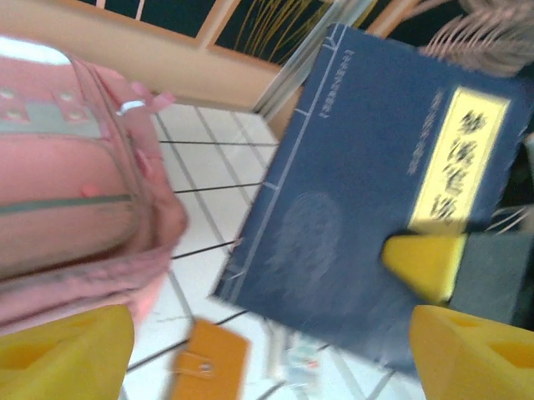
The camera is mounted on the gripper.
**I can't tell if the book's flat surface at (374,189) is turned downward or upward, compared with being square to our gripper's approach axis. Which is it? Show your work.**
Normal (right, down, forward): x=0.03, y=-0.15, z=-0.99
Fingers: x=0.00, y=-0.44, z=0.90
Result: up

